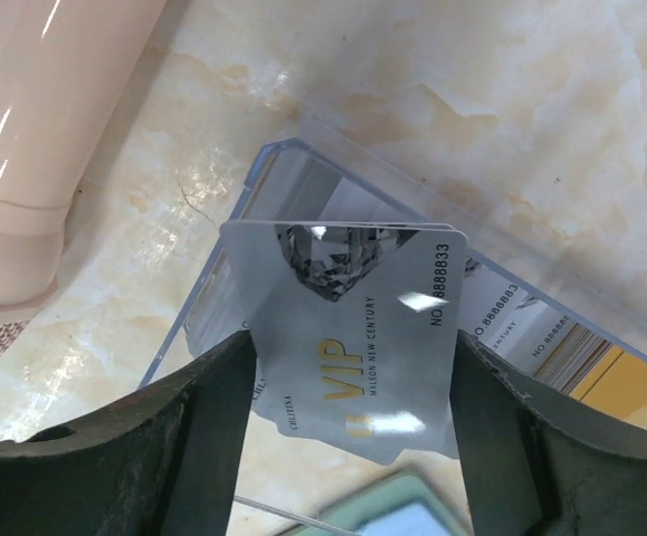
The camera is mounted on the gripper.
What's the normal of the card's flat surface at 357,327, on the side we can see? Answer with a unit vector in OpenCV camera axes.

x=-0.16, y=0.57, z=-0.81

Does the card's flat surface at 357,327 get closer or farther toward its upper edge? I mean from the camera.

Closer.

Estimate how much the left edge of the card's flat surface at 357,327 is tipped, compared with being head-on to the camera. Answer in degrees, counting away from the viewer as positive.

8

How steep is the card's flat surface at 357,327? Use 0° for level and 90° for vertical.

16°.

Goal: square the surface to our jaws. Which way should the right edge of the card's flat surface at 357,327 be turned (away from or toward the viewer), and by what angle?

Turn it 6° away from the viewer.

